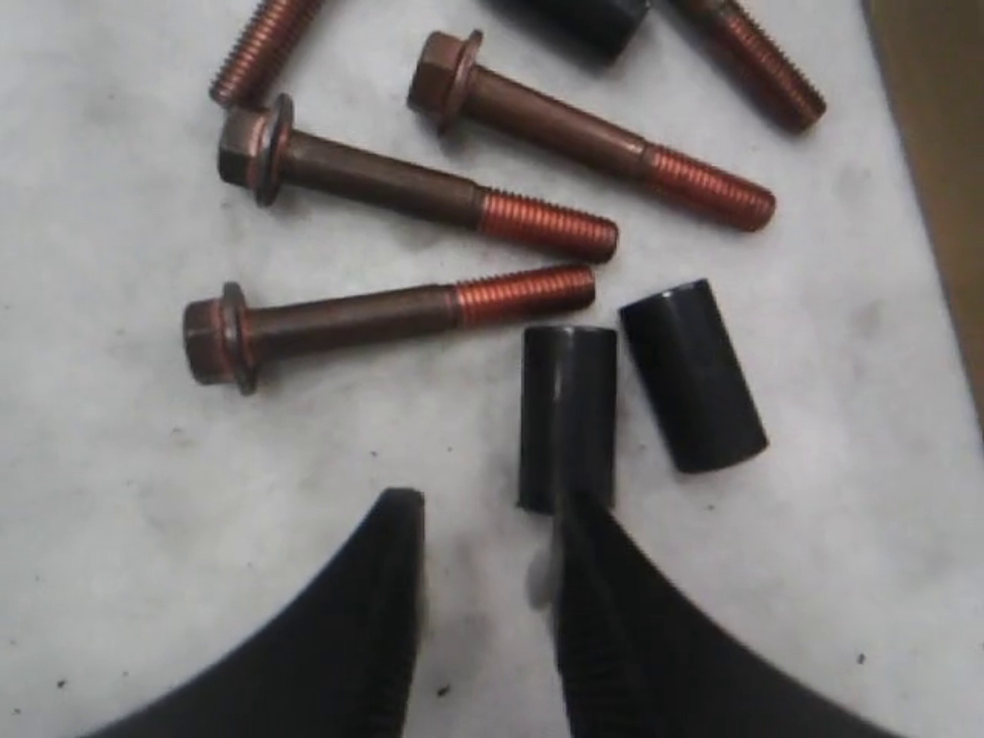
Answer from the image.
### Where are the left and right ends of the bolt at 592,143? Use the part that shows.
416,69 and 770,216

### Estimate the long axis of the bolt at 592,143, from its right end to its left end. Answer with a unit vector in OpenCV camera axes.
(-0.93, -0.32, -0.19)

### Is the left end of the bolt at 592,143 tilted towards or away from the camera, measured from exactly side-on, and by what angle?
13° towards

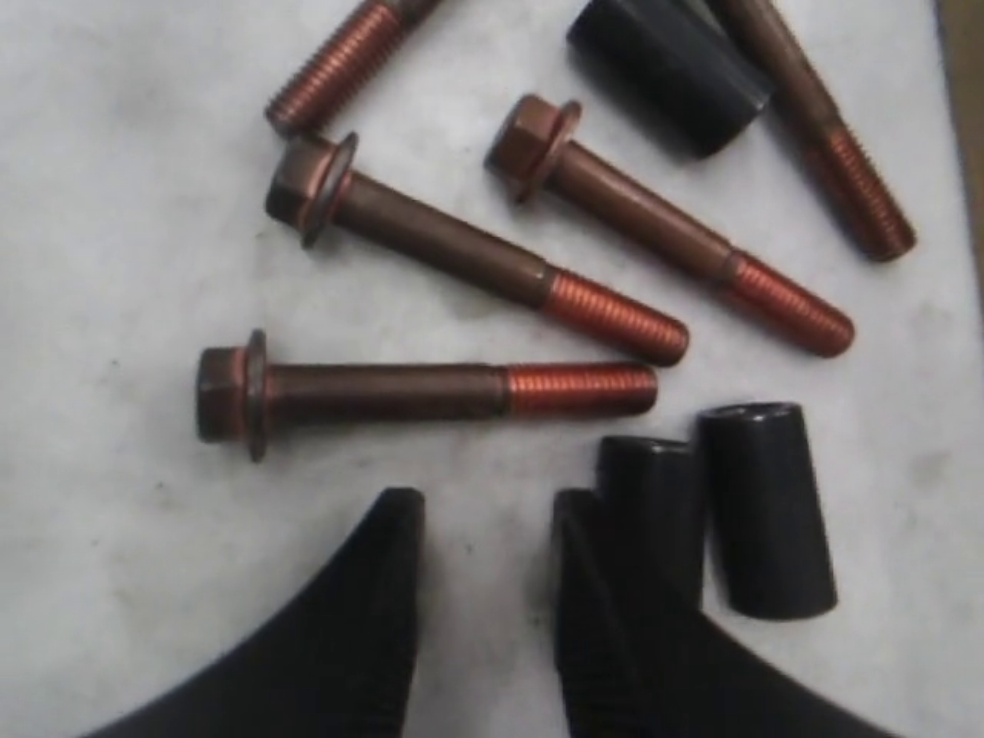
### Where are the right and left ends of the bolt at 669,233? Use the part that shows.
847,349 and 503,123

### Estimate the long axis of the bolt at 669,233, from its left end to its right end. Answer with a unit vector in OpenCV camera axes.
(0.84, 0.47, 0.27)

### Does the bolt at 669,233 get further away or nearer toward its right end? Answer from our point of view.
further away

